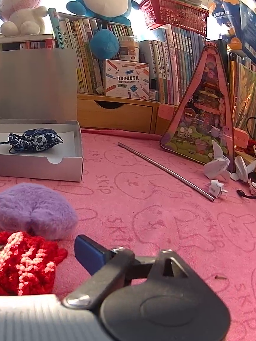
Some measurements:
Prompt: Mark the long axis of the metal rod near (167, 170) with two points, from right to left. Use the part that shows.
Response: (214, 201) and (118, 143)

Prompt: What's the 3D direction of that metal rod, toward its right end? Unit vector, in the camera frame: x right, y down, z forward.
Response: (0.66, 0.40, -0.64)

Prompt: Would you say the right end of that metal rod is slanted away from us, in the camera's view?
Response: No

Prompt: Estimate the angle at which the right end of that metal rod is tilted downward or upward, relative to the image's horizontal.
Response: Downward by 31°

